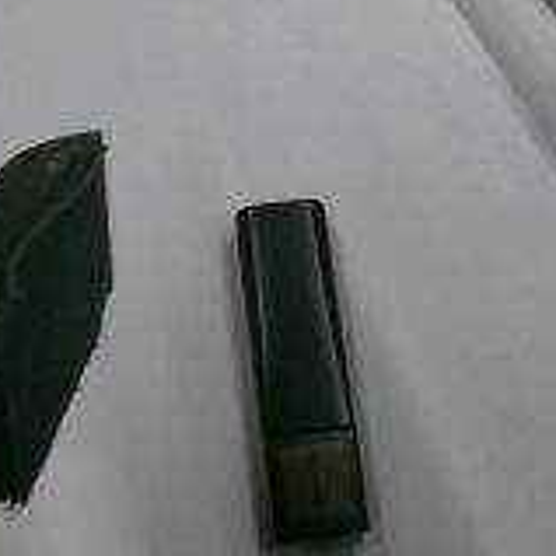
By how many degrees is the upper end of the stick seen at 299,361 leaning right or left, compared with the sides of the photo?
left by 7°
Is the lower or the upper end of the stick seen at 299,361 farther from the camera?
upper
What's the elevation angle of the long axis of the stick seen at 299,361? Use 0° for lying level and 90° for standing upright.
2°
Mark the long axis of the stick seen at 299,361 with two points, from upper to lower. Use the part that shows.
278,201 and 323,541
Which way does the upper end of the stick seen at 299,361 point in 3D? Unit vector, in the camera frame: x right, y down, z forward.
(-0.12, -0.92, 0.38)
